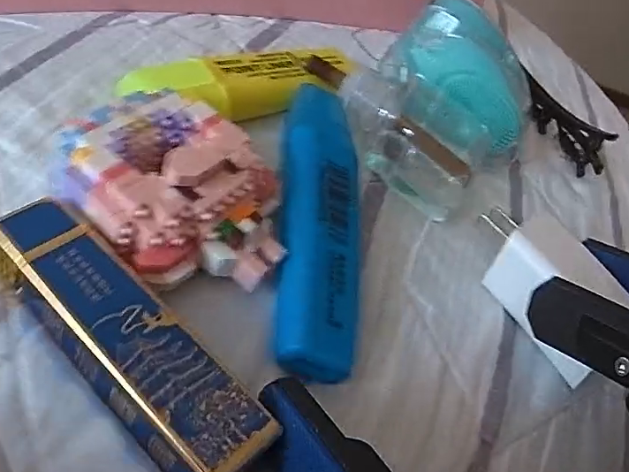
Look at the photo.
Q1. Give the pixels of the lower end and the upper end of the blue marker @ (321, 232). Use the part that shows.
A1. (314, 381) and (313, 84)

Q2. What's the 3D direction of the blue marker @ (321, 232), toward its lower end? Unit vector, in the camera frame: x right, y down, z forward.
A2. [-0.01, 0.78, -0.63]

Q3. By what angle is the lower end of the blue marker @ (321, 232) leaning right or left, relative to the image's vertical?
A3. 0°.

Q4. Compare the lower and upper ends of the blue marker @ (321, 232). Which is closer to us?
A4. Lower.

